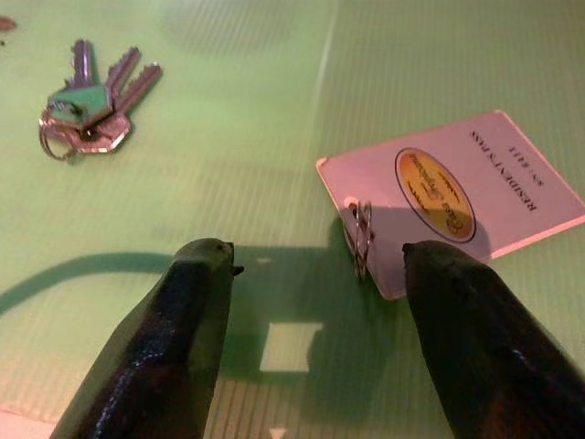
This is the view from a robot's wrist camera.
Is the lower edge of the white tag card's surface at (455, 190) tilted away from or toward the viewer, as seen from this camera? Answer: Toward the viewer.
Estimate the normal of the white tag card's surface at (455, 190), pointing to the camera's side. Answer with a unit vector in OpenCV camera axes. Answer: (0.07, -0.48, -0.87)
